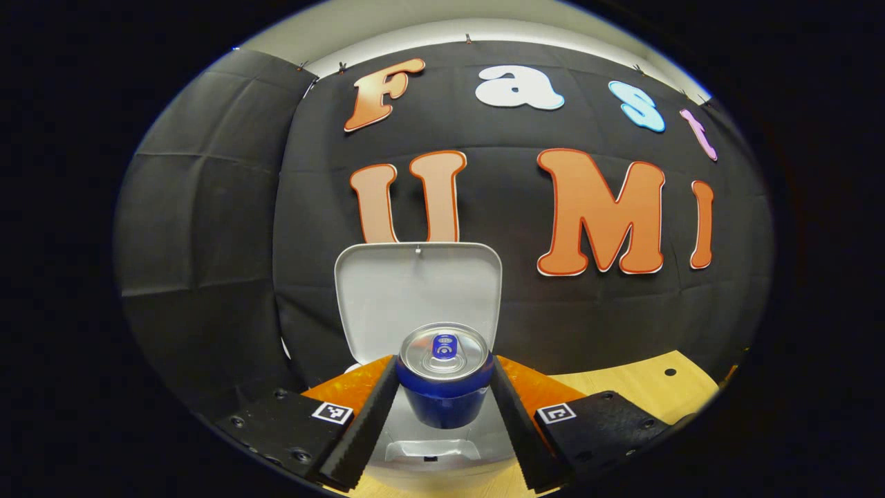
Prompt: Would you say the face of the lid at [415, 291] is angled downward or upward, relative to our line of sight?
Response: Downward.

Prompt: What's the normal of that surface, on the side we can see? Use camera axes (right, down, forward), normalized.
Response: (0.14, 0.16, -0.98)

